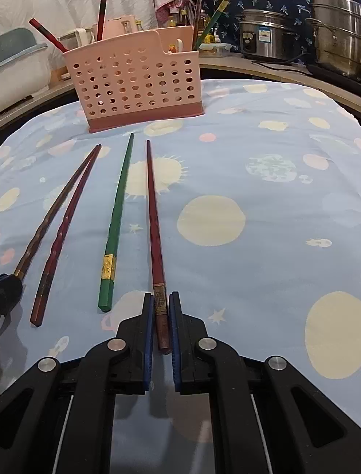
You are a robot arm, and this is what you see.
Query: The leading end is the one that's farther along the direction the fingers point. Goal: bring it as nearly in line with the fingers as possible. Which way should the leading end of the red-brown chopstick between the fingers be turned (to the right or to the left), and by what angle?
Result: Turn it 6° right
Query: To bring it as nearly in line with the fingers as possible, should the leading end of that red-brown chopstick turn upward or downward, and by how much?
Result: Turn it 35° down
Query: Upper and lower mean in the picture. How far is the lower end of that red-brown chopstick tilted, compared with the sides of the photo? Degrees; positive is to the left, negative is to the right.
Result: -4
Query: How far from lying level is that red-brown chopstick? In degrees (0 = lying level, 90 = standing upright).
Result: 3°
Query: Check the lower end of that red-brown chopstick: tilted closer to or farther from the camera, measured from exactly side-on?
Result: Closer
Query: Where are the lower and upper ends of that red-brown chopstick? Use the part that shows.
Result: (x=164, y=354) and (x=147, y=140)
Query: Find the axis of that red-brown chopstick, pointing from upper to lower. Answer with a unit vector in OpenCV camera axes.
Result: (0.13, 0.74, -0.66)
